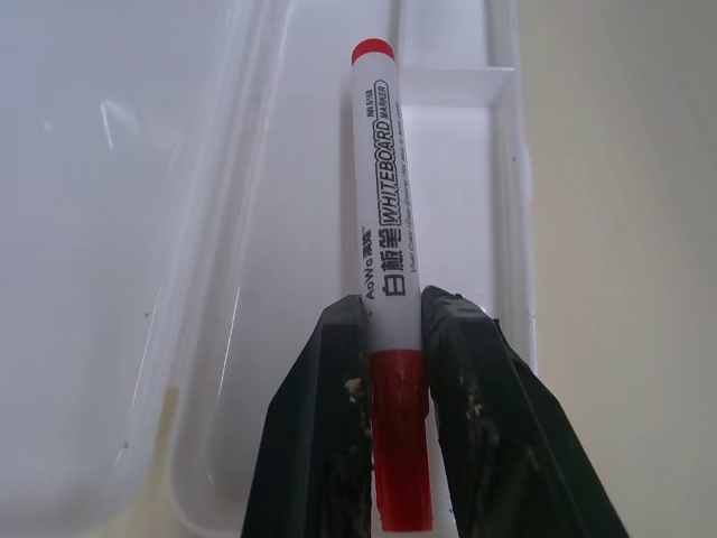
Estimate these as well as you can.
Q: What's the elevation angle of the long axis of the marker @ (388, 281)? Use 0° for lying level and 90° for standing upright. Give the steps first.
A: Ends: upper (371, 39); lower (405, 530)
Axis, lower to upper (right, down, forward): (-0.04, -0.91, 0.41)
Up: (-0.03, -0.33, -0.94)
Result: 5 degrees
